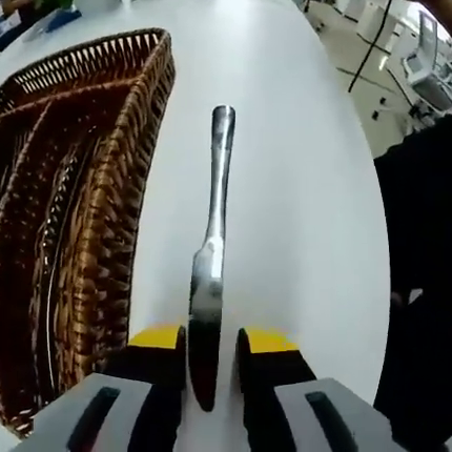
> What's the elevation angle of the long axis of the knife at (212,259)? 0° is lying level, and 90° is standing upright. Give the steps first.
Ends: upper (226,105); lower (197,410)
Axis, lower to upper (right, down, forward): x=0.07, y=-0.93, z=0.37
Up: x=0.06, y=-0.29, z=-0.95
Result: 5°
